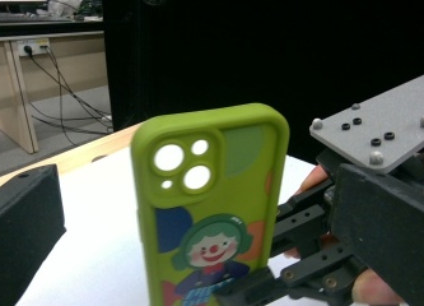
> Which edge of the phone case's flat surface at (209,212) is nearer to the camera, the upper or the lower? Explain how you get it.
Normal (right, down, forward): (0.39, 0.44, -0.81)
Result: Upper
